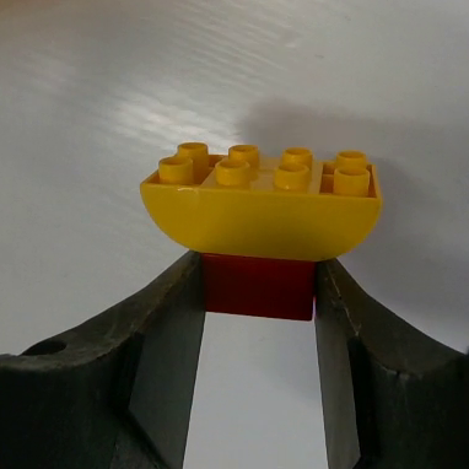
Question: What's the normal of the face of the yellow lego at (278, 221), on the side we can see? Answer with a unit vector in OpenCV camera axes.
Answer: x=-0.19, y=0.55, z=-0.82

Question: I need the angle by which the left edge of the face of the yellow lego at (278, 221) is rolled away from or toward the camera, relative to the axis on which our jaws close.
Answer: Away by 6°

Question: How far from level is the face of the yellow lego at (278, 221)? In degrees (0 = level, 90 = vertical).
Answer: 13°

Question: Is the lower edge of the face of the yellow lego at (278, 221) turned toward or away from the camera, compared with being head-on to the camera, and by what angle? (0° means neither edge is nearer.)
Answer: Away by 32°

